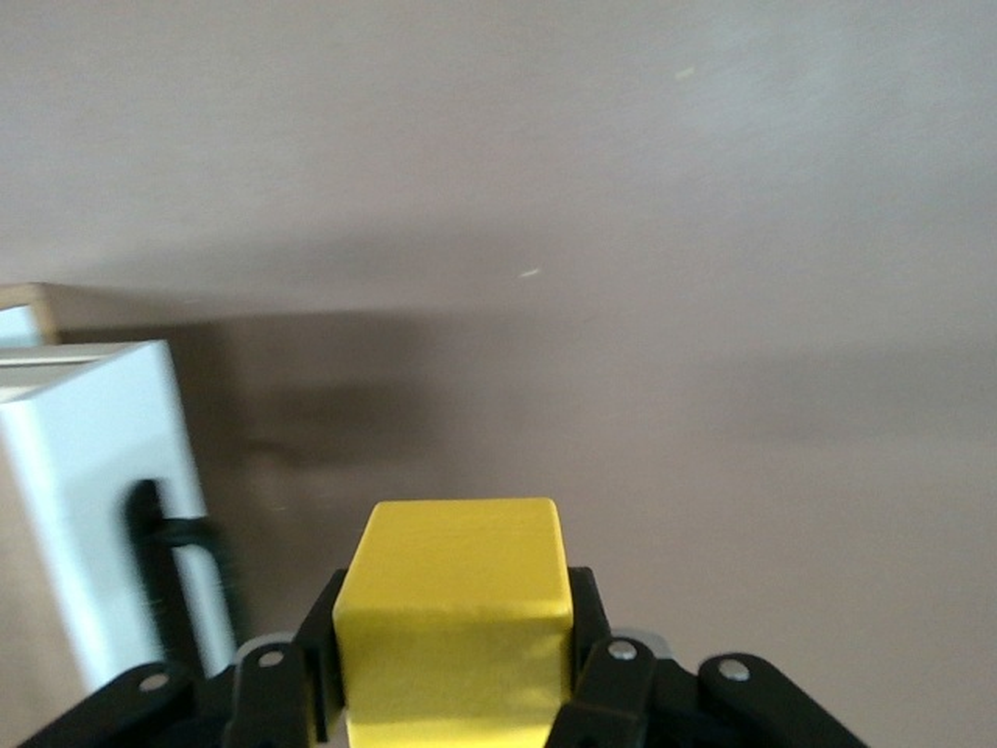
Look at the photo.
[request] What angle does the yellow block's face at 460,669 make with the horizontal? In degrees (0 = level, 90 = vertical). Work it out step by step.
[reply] Normal (right, down, forward): (-0.04, 0.22, -0.98)
Up: (-0.10, 0.31, -0.95)
Result: 6 degrees.
